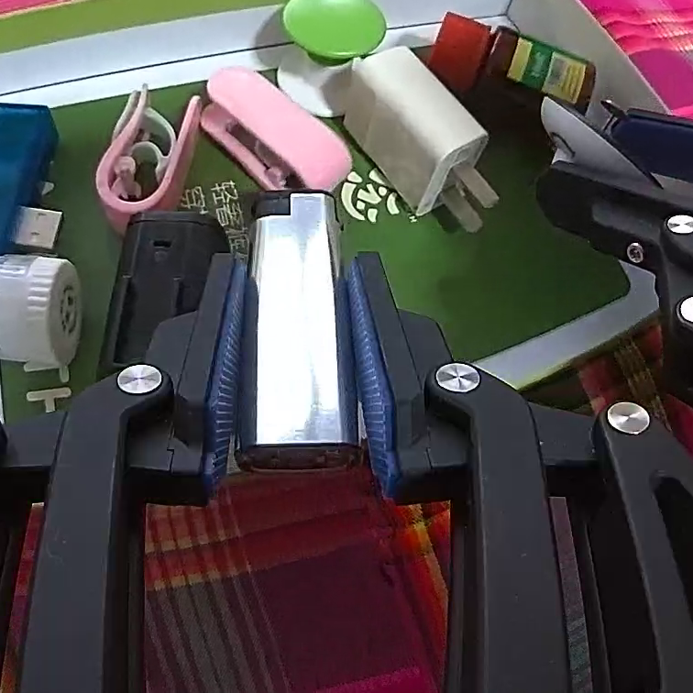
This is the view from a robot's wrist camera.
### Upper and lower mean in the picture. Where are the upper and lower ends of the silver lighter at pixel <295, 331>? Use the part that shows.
<288, 192> and <302, 469>

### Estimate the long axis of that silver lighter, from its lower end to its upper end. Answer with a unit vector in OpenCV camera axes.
(-0.10, -0.83, 0.55)

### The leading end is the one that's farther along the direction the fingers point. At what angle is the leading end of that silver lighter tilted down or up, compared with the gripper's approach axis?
up by 19°

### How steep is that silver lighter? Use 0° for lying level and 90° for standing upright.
16°

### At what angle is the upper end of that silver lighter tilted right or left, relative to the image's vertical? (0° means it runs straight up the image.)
left by 3°

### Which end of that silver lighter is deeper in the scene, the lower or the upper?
upper

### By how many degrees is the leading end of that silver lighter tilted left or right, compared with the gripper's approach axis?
left by 2°

